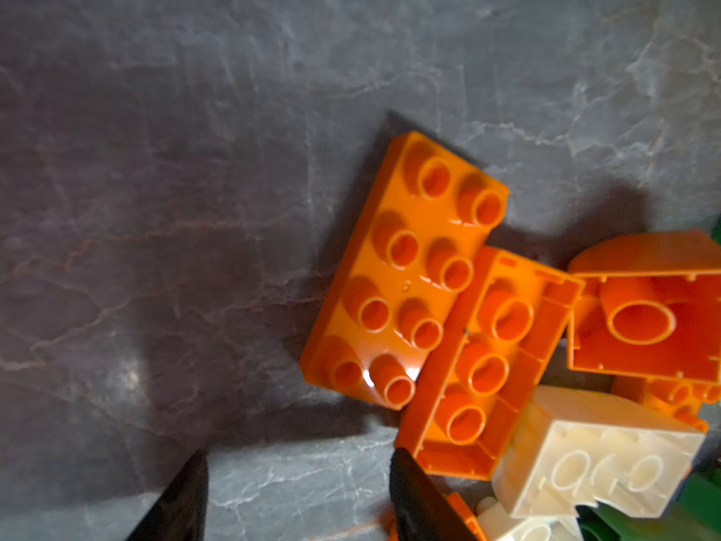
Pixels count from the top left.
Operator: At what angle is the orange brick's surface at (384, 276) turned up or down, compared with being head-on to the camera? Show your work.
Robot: Normal (right, down, forward): (0.34, 0.23, -0.91)
Result: Down by 15 degrees.
